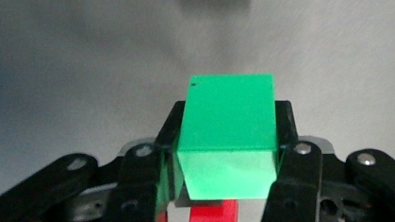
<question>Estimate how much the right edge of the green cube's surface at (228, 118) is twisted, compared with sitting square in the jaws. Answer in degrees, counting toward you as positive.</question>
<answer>-1</answer>
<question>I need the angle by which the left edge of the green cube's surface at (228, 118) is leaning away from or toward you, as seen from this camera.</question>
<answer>away from me by 4 deg</answer>
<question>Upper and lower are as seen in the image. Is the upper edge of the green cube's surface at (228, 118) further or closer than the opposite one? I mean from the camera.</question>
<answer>further</answer>
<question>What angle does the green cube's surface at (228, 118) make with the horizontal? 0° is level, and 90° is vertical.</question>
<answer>85 deg</answer>
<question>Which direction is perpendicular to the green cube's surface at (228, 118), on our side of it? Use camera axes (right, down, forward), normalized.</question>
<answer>[-0.11, -0.64, -0.76]</answer>
